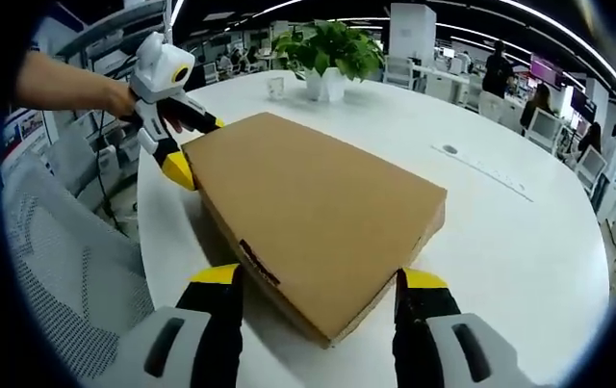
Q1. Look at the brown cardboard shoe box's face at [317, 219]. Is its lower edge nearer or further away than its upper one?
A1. nearer

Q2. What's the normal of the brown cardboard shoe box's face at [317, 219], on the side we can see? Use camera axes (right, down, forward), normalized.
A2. [-0.10, -0.74, -0.67]

